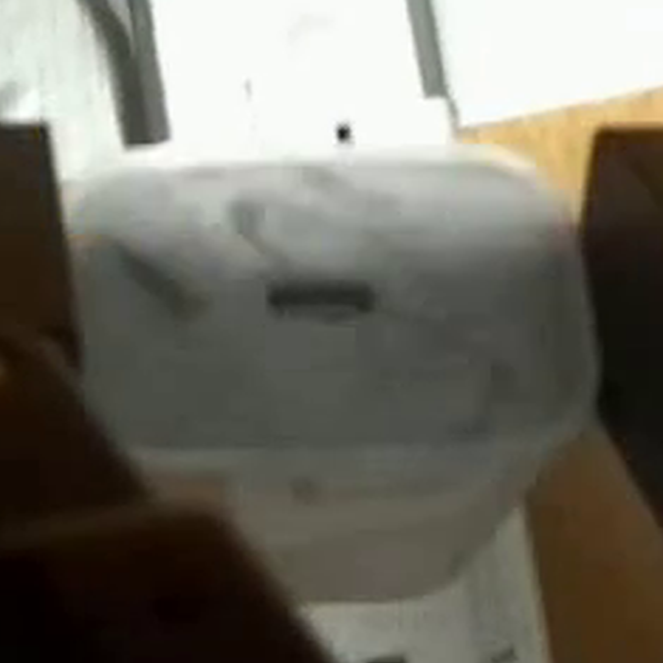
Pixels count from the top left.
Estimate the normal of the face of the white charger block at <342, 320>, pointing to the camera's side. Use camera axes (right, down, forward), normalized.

(0.09, -0.34, -0.94)

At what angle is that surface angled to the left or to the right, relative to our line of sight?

right by 6 degrees

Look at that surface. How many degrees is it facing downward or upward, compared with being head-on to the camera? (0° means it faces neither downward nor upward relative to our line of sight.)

up by 20 degrees

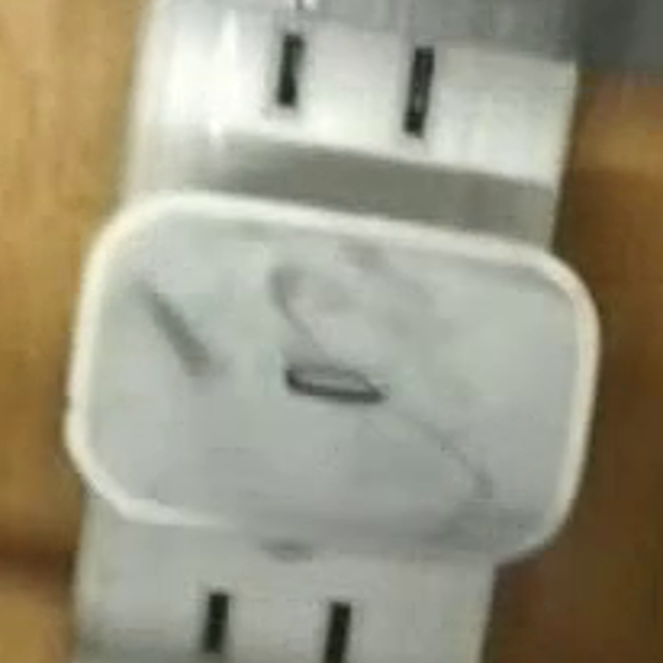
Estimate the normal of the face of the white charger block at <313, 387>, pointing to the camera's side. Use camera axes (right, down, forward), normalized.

(0.03, 0.02, -1.00)

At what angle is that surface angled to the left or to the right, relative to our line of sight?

right by 1 degree

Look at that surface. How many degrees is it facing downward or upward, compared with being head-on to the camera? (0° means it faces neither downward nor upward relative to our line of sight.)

down by 2 degrees

